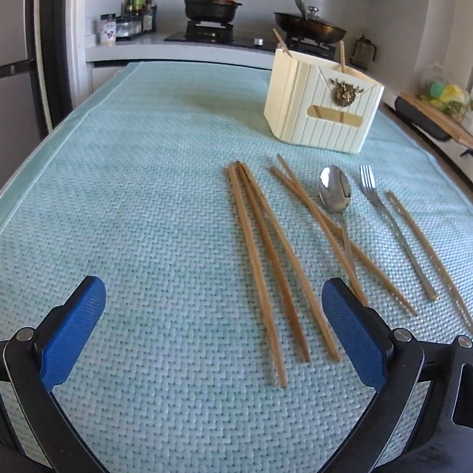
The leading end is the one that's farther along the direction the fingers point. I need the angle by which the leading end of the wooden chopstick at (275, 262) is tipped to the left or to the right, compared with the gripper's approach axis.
to the left by 8 degrees

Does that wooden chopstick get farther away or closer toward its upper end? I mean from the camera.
farther away

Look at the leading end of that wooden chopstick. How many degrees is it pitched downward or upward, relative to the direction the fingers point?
upward by 27 degrees

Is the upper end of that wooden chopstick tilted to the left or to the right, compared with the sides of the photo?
to the left

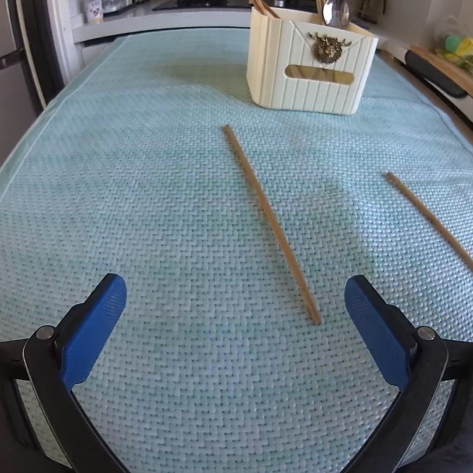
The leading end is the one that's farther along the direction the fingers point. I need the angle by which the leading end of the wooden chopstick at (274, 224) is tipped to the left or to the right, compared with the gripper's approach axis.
to the left by 19 degrees

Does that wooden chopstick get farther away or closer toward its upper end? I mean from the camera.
farther away

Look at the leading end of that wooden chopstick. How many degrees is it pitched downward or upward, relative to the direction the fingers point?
upward by 34 degrees

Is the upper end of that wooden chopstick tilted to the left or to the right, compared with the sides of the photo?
to the left

